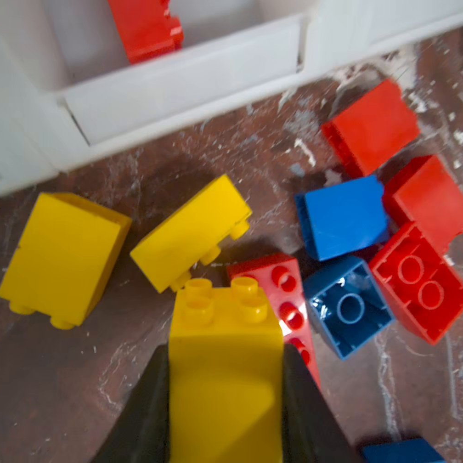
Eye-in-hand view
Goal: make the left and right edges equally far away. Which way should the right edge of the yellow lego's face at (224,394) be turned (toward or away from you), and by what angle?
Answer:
Turn it toward me by 2°
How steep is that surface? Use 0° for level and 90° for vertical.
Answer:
8°
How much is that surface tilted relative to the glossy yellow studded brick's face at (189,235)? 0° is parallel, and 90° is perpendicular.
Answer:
9°
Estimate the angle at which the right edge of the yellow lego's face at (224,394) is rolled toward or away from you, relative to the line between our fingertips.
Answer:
Away by 2°
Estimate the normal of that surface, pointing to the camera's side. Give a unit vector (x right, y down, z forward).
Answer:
[0.06, 0.03, -1.00]
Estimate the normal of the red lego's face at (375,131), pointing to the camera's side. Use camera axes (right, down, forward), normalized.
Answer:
[0.16, 0.12, -0.98]
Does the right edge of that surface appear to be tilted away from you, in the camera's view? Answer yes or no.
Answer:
Yes
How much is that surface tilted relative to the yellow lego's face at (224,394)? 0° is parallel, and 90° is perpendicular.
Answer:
8°
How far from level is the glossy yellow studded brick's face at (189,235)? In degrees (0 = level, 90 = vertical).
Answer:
2°
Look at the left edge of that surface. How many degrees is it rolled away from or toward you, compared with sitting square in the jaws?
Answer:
Toward by 9°
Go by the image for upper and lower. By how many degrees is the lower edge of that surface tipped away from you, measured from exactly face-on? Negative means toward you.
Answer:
9
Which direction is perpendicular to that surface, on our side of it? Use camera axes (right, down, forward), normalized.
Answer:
[0.17, 0.14, -0.98]
